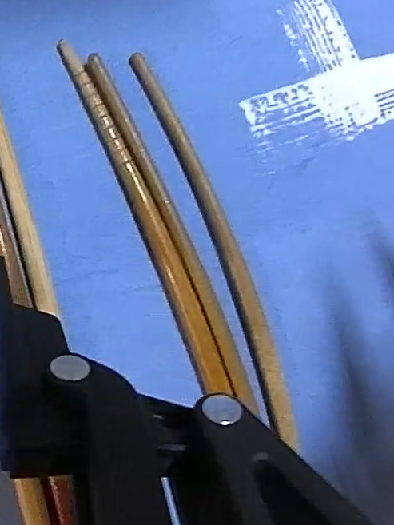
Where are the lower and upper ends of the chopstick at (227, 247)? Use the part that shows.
(291, 450) and (135, 53)
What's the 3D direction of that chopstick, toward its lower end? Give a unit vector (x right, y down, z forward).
[0.39, 0.90, 0.19]
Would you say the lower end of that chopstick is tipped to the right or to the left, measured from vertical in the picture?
Right.
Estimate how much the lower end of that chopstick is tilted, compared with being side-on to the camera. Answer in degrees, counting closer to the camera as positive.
-13
